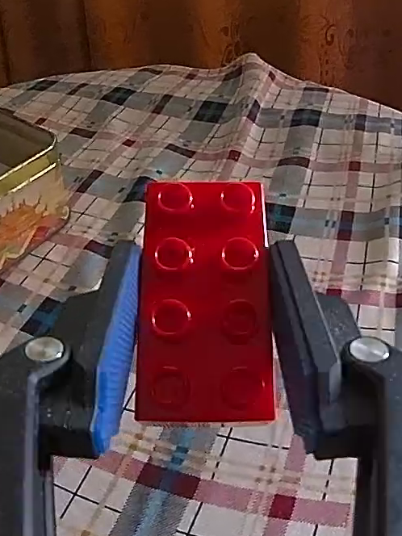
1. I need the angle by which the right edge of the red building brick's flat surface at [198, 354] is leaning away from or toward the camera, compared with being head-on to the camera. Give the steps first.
Normal (right, down, forward): (-0.08, -0.16, -0.98)
Result: 5 degrees toward the camera
